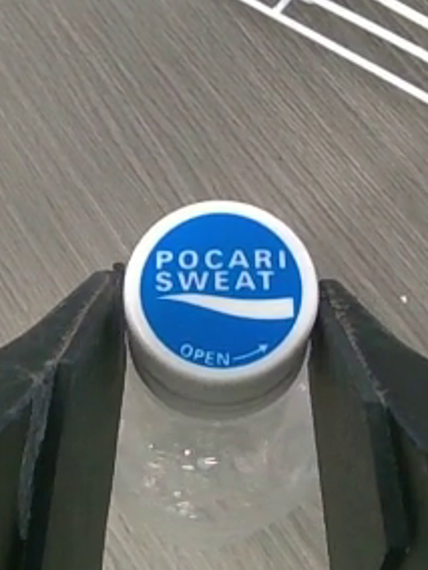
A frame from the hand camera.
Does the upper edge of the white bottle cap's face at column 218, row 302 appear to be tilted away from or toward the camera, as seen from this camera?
away
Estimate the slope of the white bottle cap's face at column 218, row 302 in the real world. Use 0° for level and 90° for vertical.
14°
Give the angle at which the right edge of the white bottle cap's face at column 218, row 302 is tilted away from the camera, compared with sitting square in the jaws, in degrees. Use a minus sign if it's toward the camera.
3
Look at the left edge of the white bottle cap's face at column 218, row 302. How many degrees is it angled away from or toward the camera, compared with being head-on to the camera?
toward by 2°
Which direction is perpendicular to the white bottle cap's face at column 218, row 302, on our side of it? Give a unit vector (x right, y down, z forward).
x=0.03, y=-0.41, z=-0.91
